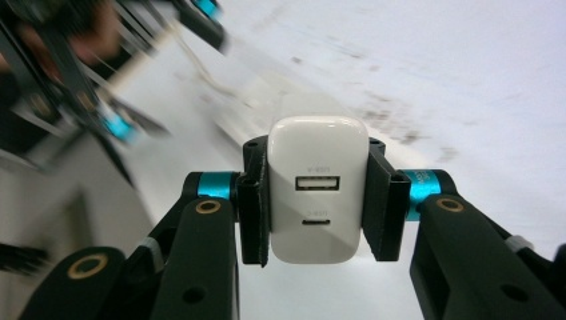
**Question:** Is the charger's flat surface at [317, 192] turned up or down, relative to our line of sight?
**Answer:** down

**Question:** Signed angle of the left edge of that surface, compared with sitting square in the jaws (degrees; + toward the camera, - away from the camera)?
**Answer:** -1

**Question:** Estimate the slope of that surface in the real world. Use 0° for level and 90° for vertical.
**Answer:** 52°

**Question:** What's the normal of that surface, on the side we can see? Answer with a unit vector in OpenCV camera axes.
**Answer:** [0.00, 0.29, -0.96]

